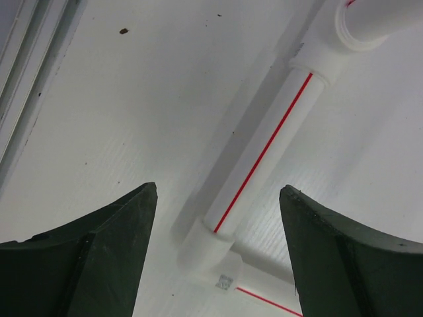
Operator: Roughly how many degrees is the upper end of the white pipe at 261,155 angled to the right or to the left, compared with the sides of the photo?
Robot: right by 32 deg
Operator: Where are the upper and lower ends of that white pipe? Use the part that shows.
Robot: 311,73 and 213,232
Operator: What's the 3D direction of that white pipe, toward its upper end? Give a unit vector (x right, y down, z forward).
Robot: (0.50, -0.85, -0.14)
